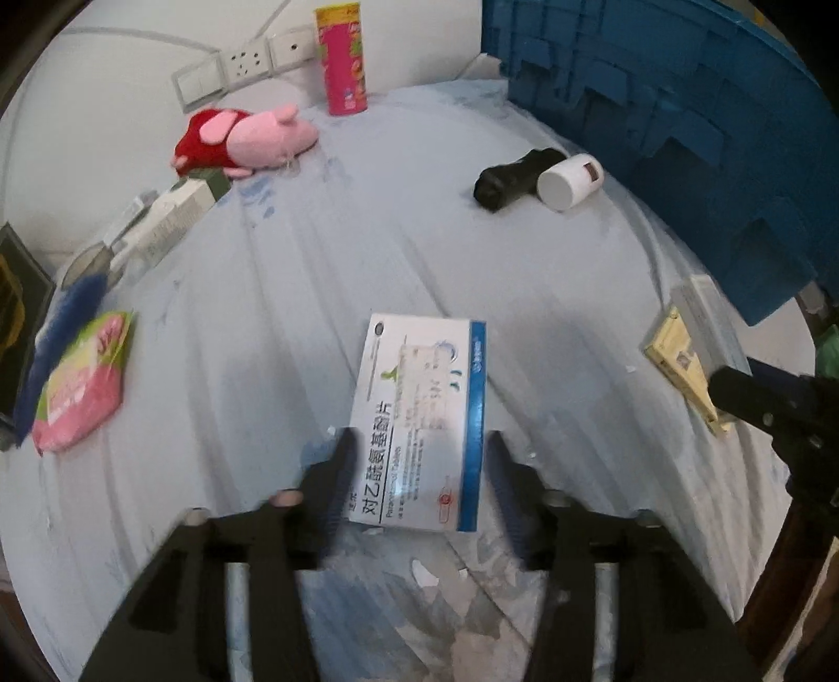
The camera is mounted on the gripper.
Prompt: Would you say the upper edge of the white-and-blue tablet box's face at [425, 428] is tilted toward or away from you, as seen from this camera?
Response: away from me

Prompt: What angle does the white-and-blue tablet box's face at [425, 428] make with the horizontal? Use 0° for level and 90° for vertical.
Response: 3 deg

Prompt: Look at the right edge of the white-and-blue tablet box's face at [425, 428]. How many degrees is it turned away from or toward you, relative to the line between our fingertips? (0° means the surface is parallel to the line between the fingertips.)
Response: 3 deg toward me

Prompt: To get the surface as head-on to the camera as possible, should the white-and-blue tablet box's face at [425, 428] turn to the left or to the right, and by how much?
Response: turn it 1 deg to the right

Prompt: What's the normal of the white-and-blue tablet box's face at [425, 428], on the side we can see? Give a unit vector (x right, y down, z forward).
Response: x=-0.03, y=-0.53, z=-0.85

